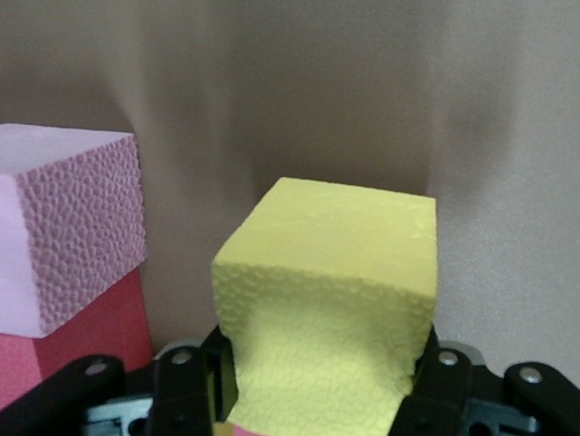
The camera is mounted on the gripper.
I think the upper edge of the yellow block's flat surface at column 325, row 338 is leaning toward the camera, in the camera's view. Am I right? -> Yes
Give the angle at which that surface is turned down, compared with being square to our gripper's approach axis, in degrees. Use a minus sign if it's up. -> 16
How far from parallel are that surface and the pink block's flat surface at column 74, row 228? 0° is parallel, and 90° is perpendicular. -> 89°
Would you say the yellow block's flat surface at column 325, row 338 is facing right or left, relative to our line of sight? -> Left
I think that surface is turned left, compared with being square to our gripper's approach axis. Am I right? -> Yes
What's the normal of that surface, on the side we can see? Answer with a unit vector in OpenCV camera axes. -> x=-0.28, y=0.47, z=-0.84
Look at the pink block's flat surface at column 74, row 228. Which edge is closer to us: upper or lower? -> Upper
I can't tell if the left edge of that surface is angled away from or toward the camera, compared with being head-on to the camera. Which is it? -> Toward
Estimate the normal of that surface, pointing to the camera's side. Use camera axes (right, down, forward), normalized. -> x=0.95, y=0.12, z=-0.28
